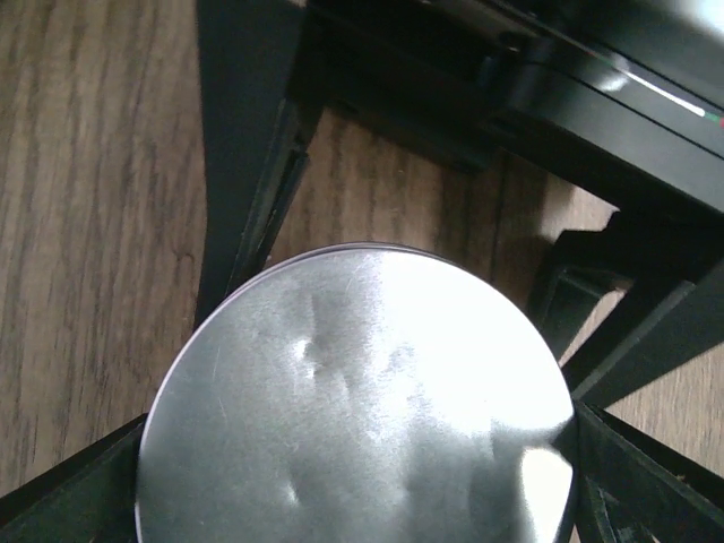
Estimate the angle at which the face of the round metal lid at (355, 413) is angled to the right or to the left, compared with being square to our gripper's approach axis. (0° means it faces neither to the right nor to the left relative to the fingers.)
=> 8 deg to the right
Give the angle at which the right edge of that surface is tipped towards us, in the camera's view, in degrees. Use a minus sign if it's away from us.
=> -6
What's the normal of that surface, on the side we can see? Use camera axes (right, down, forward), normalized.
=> x=0.11, y=-0.11, z=-0.99
